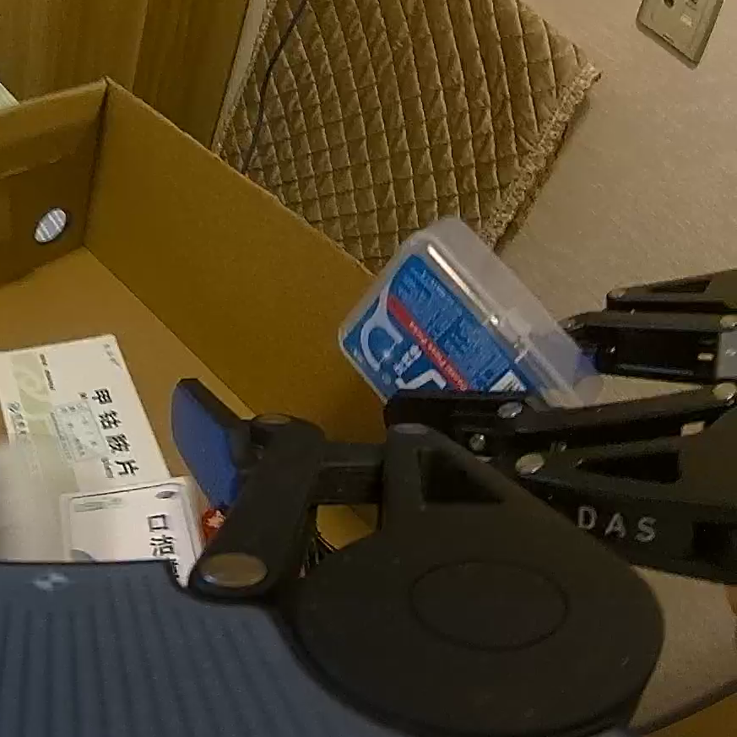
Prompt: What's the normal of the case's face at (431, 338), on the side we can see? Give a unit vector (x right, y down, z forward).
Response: (-0.50, 0.37, -0.78)

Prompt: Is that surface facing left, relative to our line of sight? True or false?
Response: true

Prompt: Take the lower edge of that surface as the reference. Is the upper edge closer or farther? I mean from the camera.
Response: closer

